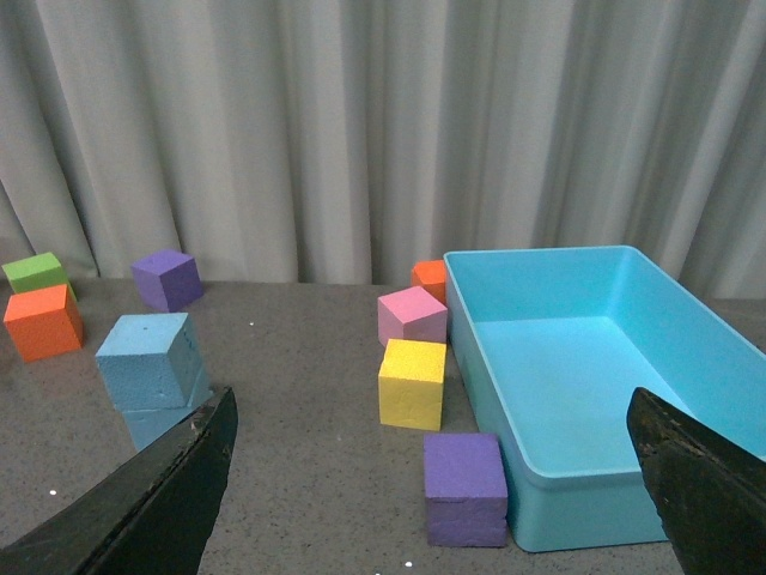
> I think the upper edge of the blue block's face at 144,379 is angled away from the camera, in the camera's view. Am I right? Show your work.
Normal (right, down, forward): [0.09, 0.53, -0.84]
Result: Nope.
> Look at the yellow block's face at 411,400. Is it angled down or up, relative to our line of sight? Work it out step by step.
Normal (right, down, forward): [-0.18, 0.52, -0.84]
Result: Down.
